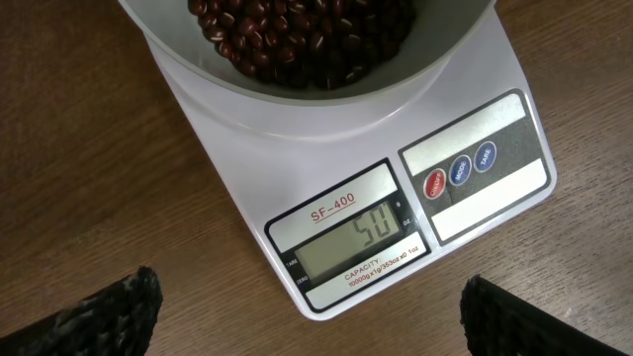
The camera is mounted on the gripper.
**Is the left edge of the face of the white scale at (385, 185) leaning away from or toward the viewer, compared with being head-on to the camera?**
toward

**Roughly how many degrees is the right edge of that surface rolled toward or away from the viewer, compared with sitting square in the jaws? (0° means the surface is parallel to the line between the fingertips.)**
away by 7 degrees

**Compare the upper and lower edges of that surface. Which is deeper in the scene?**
lower

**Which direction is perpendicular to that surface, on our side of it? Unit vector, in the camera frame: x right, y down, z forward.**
[0.11, 0.16, -0.98]

